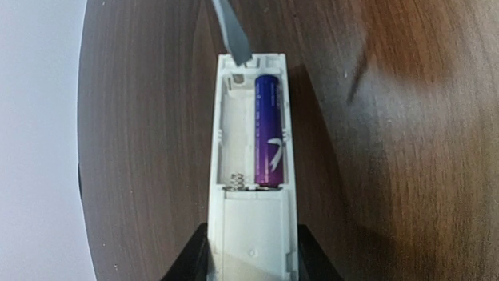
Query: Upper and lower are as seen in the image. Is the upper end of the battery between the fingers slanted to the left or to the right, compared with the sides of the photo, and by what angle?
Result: 2° left
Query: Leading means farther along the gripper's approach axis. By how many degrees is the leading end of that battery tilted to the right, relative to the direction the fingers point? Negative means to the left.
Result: -1
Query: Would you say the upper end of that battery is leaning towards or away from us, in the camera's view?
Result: away
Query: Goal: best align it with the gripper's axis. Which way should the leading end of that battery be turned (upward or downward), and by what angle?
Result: turn it 37° down
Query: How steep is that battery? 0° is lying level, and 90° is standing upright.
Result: 17°
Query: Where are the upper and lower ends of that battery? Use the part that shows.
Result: x=266, y=75 and x=270, y=187
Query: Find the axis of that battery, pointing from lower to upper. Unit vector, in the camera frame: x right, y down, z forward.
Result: x=0.00, y=-0.94, z=0.34
